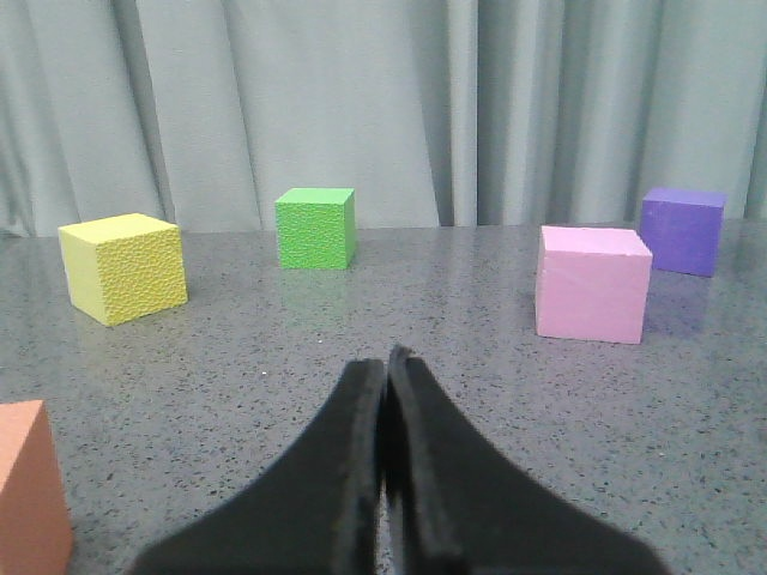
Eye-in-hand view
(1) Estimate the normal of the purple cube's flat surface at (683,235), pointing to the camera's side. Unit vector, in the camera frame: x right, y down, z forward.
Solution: (-0.53, 0.30, -0.79)
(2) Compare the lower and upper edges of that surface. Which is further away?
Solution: lower
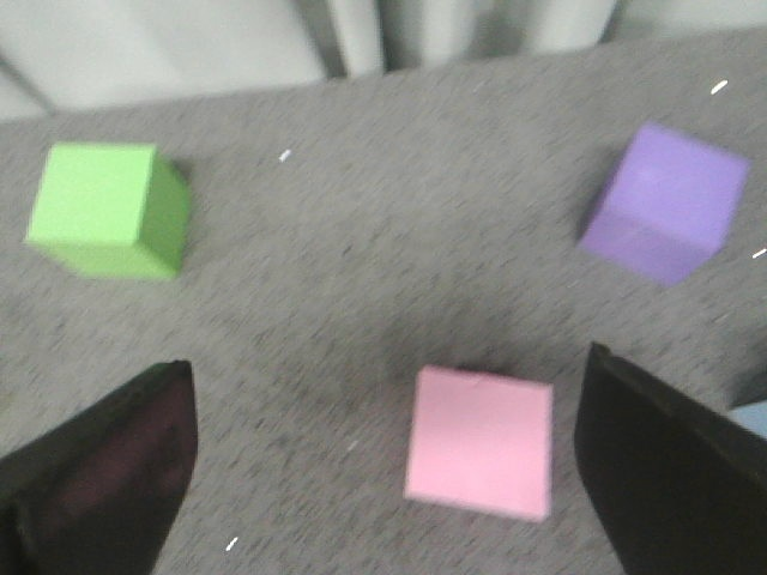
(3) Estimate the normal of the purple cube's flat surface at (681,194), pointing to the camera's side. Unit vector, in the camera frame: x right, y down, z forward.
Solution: (-0.03, -0.32, -0.95)
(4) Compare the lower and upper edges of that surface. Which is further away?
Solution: upper
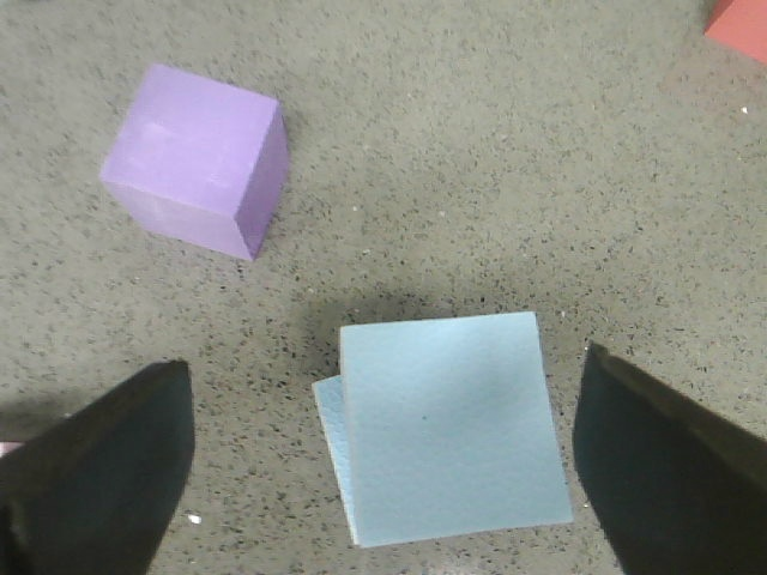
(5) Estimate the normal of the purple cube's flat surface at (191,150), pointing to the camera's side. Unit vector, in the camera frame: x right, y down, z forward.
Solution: (0.09, -0.25, -0.96)
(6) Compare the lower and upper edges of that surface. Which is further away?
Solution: upper
